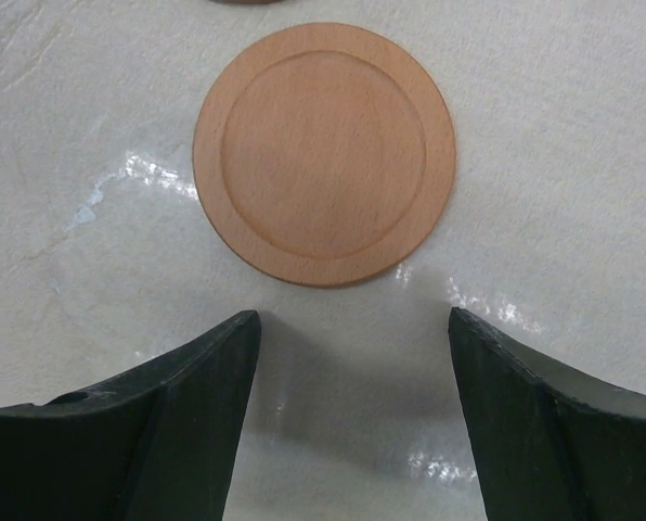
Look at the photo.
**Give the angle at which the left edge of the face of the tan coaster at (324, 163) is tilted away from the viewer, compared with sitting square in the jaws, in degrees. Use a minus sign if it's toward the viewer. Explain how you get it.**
Normal (right, down, forward): x=-0.07, y=0.00, z=-1.00
Line between the fingertips: x=1.00, y=0.00, z=-0.08
Result: 0

